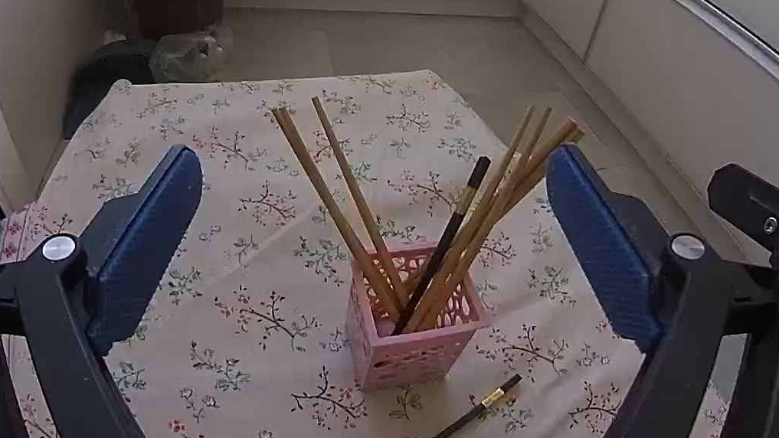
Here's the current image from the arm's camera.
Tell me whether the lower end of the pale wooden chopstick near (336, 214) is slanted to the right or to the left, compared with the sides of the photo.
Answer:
right
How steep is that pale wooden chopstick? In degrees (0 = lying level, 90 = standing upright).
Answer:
52 degrees
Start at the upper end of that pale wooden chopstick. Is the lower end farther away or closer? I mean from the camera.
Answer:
farther away
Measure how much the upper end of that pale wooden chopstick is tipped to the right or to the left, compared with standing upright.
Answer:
35 degrees left
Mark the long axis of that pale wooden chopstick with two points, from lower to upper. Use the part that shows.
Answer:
(400, 317) and (277, 107)
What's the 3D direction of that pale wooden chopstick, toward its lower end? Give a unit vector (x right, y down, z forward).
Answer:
(0.40, 0.77, 0.50)
